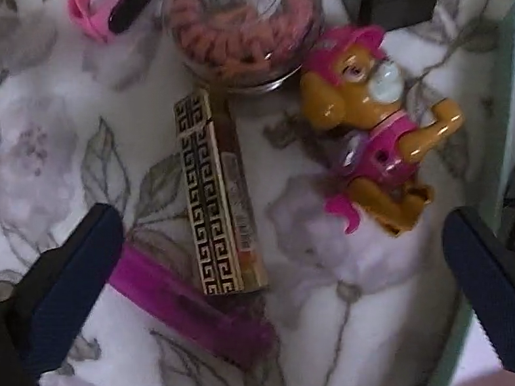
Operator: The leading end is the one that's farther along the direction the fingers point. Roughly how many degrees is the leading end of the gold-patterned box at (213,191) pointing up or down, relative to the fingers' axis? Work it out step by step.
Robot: Ends: upper (197,85); lower (233,296)
Axis, lower to upper (right, down, forward): x=-0.19, y=-0.96, z=0.19
Fingers: x=0.05, y=-0.49, z=0.87
Result: 50 degrees up
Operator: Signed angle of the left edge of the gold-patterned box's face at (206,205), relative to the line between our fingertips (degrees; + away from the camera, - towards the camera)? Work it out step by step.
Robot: Normal (right, down, forward): x=-0.60, y=-0.04, z=-0.80
Line between the fingertips: x=1.00, y=0.01, z=-0.05
Result: 34
